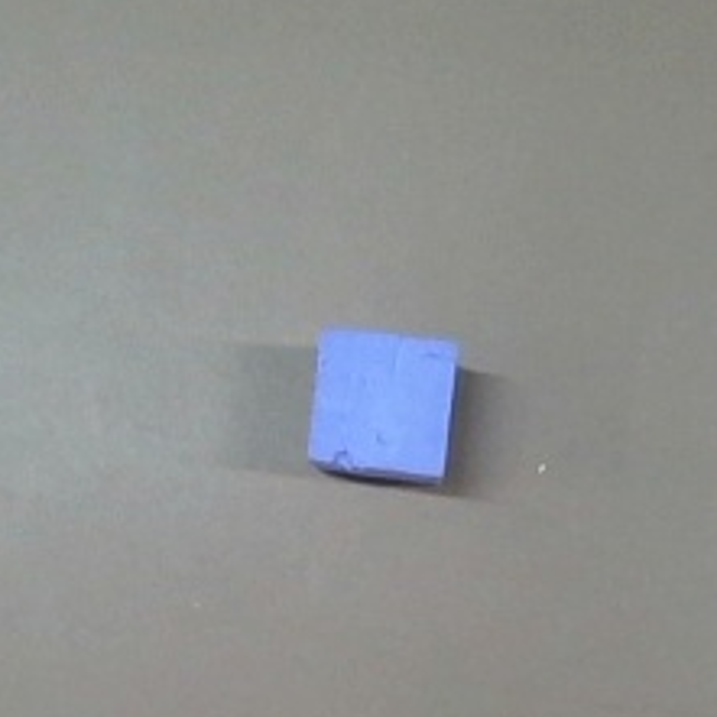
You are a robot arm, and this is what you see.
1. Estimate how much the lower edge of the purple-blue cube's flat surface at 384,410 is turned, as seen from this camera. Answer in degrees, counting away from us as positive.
-8
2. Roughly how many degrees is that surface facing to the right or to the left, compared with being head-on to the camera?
0 degrees
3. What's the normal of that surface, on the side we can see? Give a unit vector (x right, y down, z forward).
x=-0.01, y=-0.17, z=-0.99
